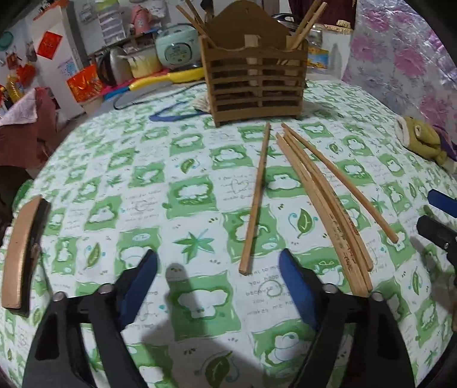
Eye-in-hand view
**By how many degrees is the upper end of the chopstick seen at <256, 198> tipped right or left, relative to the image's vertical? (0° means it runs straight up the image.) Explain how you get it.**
Ends: upper <267, 122>; lower <241, 274>
Result: right by 10°

